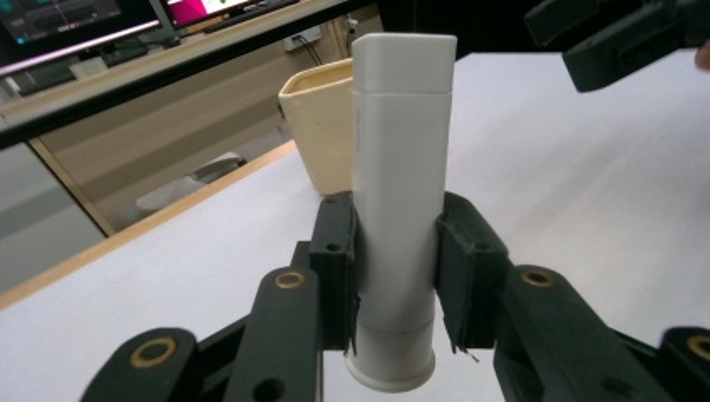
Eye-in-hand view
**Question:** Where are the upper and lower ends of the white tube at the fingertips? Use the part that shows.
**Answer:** [402, 33] and [394, 392]

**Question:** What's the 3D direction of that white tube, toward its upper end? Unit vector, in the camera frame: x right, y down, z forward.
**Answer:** x=-0.01, y=-0.97, z=-0.25

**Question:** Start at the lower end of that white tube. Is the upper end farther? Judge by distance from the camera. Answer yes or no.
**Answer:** No.

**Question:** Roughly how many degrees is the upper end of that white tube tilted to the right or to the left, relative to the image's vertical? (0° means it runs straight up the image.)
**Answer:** Right by 1°.

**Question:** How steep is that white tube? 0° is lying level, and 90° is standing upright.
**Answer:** 66°.

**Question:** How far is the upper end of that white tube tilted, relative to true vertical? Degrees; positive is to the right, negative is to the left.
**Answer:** 17

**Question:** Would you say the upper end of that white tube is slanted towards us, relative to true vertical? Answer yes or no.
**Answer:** No.

